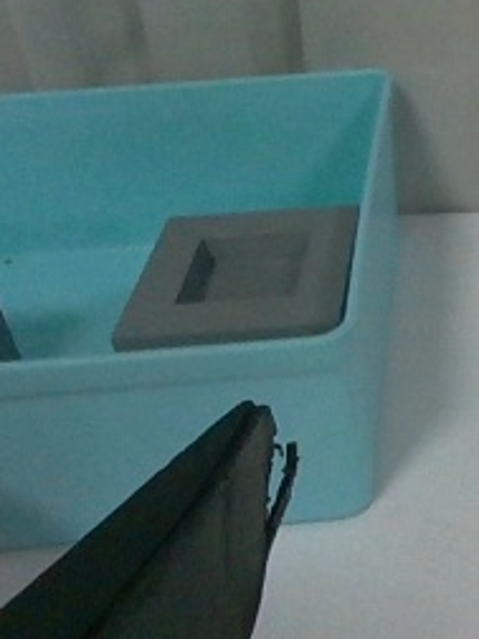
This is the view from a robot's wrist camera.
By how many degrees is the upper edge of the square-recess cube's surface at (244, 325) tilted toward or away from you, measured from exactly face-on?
52 deg away from me

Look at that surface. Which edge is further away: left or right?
the left edge

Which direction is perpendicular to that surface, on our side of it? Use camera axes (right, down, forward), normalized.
x=-0.21, y=-0.78, z=-0.60

